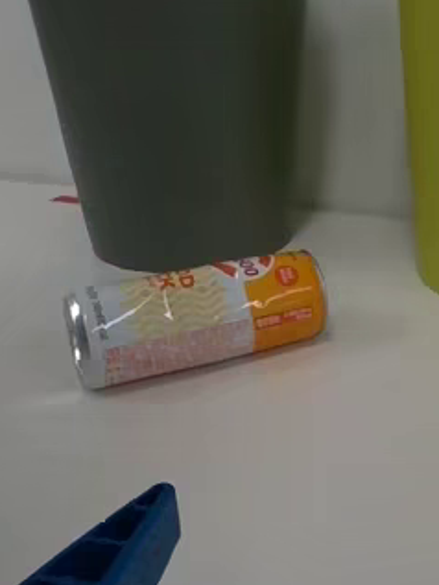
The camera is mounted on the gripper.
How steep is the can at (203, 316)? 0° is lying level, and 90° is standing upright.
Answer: 1 degree
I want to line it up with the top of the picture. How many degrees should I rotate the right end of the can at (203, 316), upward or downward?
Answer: turn it downward by 12 degrees
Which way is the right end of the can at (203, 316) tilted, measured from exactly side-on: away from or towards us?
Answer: away from us
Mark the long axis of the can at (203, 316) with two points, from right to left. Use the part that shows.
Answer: (325, 289) and (71, 346)
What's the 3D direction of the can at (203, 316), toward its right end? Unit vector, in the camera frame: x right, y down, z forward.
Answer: [0.95, -0.20, 0.23]
